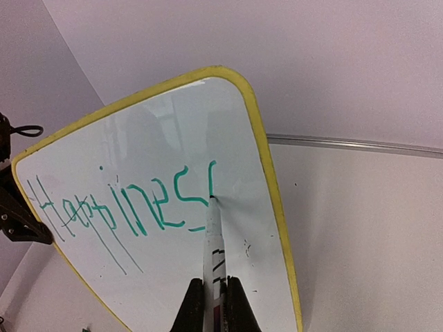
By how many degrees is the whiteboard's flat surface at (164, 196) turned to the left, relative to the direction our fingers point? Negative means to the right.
8
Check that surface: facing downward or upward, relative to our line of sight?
down
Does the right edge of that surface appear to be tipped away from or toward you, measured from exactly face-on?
toward
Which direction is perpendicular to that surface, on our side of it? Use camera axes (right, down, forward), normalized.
[-0.12, 0.42, -0.90]
